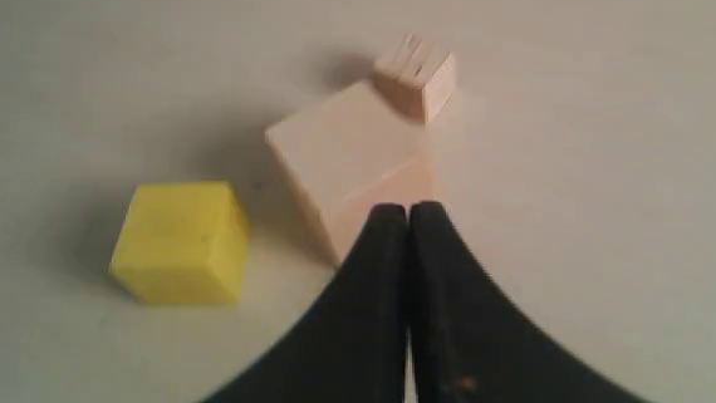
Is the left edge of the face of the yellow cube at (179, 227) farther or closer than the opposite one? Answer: Farther.
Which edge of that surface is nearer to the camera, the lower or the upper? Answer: Lower.
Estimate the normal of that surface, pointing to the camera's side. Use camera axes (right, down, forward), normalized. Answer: (-0.10, -0.53, -0.84)
